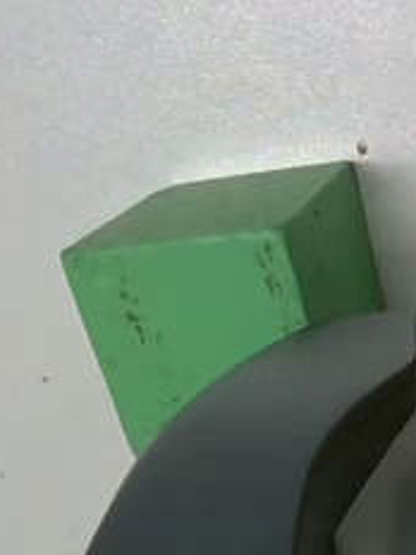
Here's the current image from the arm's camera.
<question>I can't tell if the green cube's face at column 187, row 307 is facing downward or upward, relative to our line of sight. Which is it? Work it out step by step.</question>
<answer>Normal (right, down, forward): [-0.41, 0.38, -0.83]
Result: down</answer>
